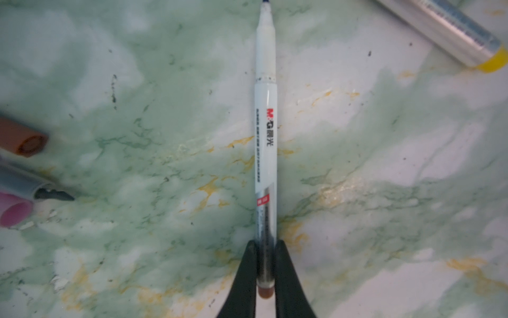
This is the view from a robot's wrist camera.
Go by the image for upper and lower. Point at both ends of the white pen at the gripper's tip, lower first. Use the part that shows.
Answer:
[267, 297] and [264, 0]
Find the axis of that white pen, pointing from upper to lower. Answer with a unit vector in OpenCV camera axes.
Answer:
(0.02, 0.98, 0.19)
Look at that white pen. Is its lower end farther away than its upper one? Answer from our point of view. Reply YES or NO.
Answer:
YES
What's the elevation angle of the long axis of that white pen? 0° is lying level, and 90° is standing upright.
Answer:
3 degrees.
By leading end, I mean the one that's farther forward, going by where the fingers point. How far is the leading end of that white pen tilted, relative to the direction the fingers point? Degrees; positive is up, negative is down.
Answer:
71
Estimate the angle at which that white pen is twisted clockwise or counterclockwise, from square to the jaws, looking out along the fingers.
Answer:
Counterclockwise by 1 degree.
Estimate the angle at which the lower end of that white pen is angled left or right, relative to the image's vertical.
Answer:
Right by 1 degree.
